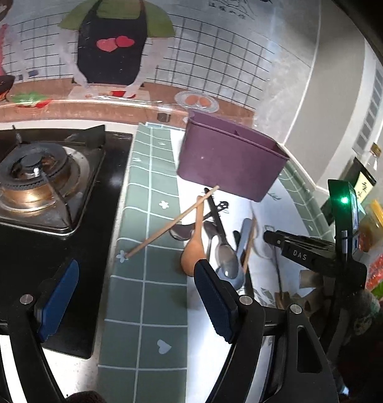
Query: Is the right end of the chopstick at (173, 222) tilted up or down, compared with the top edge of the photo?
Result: Up
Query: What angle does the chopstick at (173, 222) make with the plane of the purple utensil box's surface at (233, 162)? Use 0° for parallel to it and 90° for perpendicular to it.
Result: 57 degrees
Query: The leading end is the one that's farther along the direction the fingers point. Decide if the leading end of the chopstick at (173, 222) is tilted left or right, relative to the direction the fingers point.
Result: Right
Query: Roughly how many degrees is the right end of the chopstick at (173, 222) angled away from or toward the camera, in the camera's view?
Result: 44 degrees away
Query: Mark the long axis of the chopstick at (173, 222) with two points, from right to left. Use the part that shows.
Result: (218, 186) and (125, 257)
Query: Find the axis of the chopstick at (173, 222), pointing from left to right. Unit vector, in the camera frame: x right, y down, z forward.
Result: x=0.54, y=-0.40, z=0.74
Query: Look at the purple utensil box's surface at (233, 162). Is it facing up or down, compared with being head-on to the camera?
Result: Down
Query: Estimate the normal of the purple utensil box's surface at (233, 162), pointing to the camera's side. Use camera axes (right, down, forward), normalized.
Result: x=-0.05, y=0.69, z=-0.73
